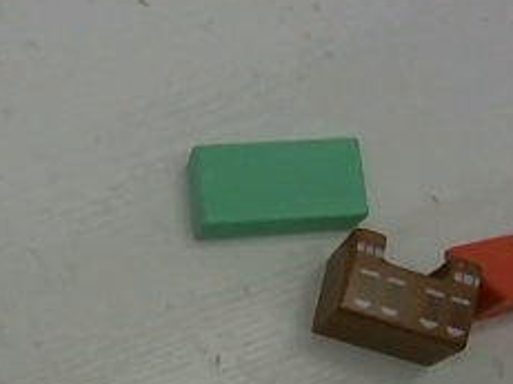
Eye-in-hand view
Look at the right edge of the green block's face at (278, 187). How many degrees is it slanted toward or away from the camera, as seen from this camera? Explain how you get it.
Normal (right, down, forward): (0.22, -0.37, -0.90)
Result: 15° away
